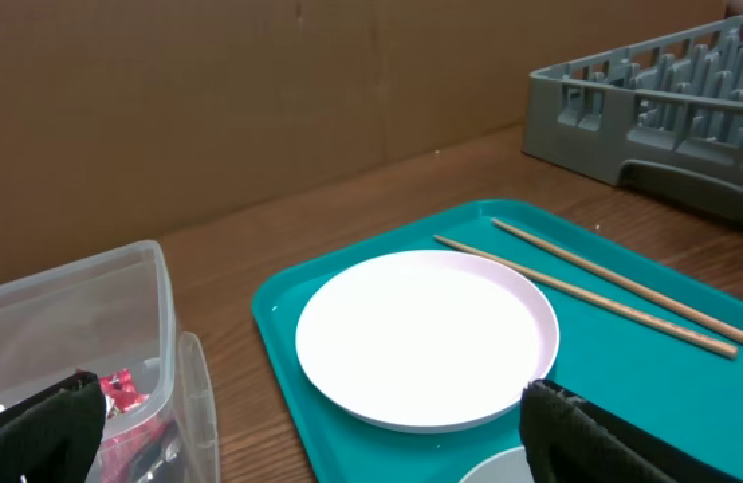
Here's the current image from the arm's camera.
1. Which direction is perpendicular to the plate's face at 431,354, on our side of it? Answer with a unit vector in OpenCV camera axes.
[-0.13, -0.85, -0.50]
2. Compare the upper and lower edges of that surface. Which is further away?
upper
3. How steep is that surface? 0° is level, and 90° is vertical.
1 degree
